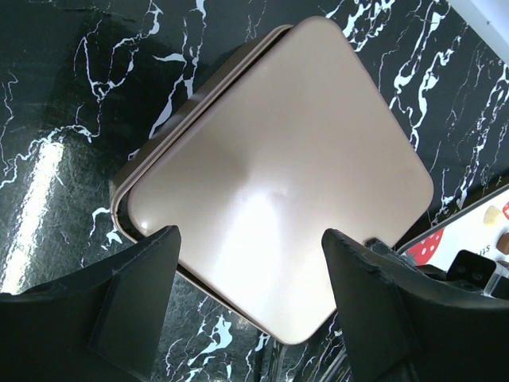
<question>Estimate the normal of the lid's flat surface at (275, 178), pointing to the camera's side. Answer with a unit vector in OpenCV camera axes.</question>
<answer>[0.38, 0.21, -0.90]</answer>
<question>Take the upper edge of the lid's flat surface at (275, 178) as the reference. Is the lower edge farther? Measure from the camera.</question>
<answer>Yes.</answer>
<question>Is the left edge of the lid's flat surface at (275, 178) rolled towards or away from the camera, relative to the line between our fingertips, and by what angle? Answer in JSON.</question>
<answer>{"direction": "towards", "degrees": 23}</answer>
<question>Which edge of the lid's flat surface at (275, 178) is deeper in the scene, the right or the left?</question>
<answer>Right.</answer>
